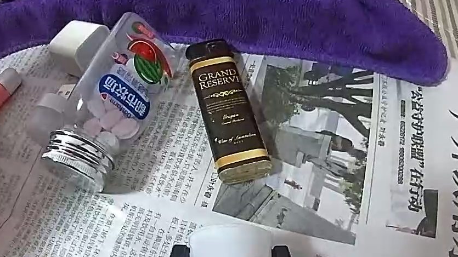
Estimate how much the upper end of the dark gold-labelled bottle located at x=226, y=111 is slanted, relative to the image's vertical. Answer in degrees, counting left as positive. 17
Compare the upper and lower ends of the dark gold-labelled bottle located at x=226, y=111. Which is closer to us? The lower end
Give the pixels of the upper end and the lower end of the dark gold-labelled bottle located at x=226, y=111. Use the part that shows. x=204, y=40 and x=247, y=181
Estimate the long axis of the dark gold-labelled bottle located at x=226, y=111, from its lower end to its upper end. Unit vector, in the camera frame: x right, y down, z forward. [-0.24, -0.81, 0.53]
